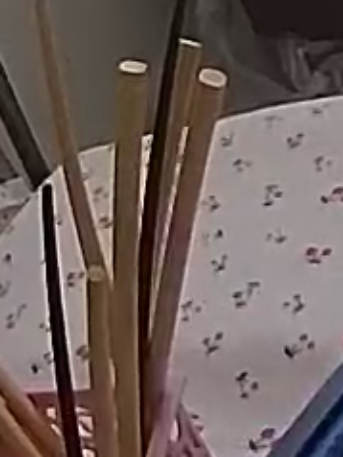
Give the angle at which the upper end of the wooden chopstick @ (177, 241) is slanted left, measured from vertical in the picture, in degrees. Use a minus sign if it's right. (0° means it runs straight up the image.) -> -10
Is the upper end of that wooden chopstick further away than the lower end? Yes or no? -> no
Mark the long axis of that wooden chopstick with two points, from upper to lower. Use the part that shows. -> (214, 67) and (150, 415)
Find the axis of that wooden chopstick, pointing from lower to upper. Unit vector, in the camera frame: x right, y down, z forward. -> (0.17, -0.79, -0.59)
